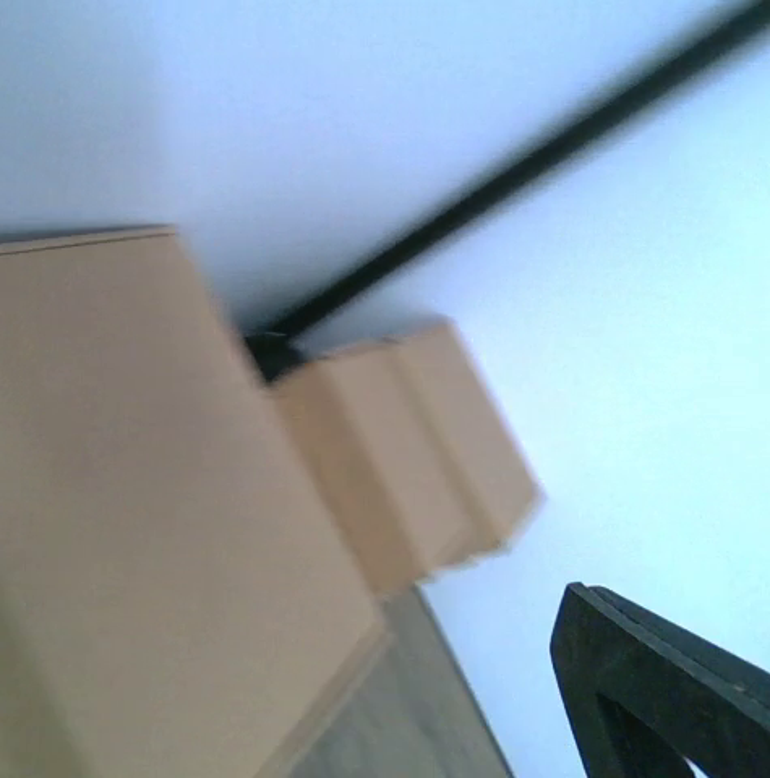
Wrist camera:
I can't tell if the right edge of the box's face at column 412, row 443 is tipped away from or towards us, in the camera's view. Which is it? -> Away from us
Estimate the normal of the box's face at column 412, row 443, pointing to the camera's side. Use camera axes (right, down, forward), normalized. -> [0.75, -0.38, -0.54]
